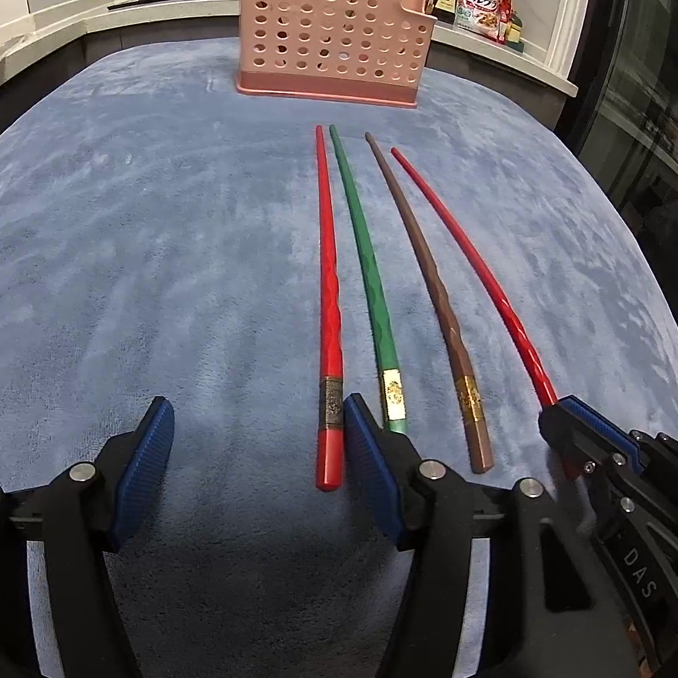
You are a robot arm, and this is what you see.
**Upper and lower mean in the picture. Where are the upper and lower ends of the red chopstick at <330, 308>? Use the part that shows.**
<318, 125> and <328, 490>

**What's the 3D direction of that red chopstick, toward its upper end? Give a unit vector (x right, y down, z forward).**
x=-0.03, y=-0.85, z=0.53

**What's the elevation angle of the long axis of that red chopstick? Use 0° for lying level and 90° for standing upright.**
1 deg

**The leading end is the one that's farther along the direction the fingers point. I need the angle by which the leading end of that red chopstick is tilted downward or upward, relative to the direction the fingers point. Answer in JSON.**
{"direction": "up", "degrees": 38}

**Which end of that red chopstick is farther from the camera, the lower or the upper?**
the upper end

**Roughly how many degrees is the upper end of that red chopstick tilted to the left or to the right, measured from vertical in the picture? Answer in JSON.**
{"direction": "left", "degrees": 2}

